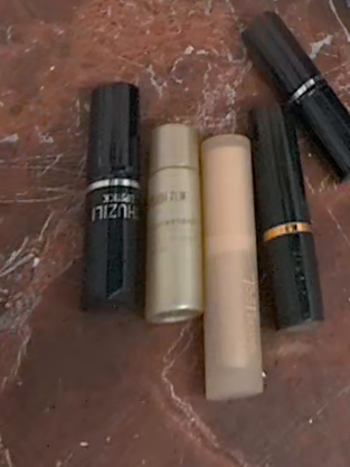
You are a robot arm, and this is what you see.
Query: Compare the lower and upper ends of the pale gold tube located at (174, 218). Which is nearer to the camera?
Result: Lower
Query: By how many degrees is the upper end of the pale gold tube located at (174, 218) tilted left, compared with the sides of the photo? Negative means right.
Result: -1
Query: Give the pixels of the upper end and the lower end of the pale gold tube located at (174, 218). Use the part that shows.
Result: (175, 123) and (173, 322)
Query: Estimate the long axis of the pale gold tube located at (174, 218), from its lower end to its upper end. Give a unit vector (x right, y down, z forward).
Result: x=-0.03, y=-0.96, z=0.27
